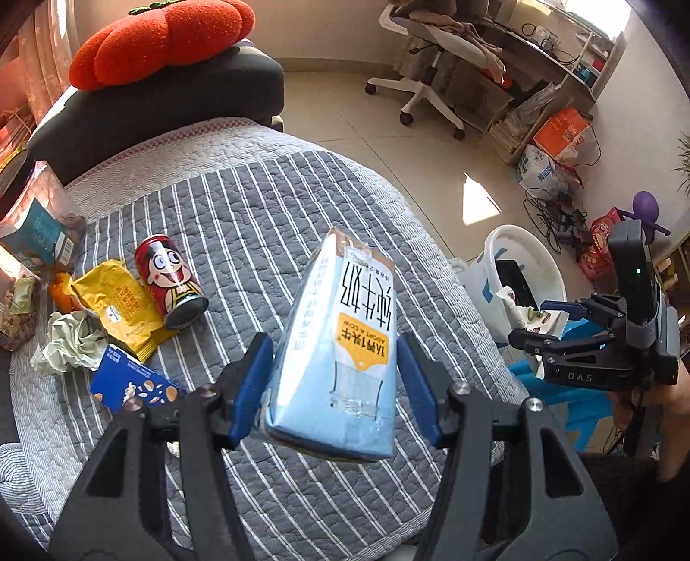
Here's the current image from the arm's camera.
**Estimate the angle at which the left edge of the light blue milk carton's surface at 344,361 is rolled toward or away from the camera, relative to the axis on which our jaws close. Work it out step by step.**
Normal (right, down, forward): x=0.53, y=-0.56, z=-0.63
Line between the fingertips: x=1.00, y=0.01, z=0.06
Result: toward by 29 degrees

